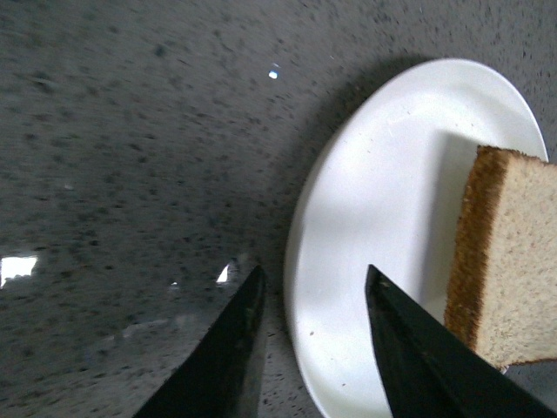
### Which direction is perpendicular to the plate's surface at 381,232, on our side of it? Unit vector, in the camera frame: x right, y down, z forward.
(0.49, 0.08, -0.86)

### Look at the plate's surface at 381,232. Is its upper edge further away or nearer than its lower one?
nearer

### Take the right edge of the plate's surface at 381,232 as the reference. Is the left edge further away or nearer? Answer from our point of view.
nearer

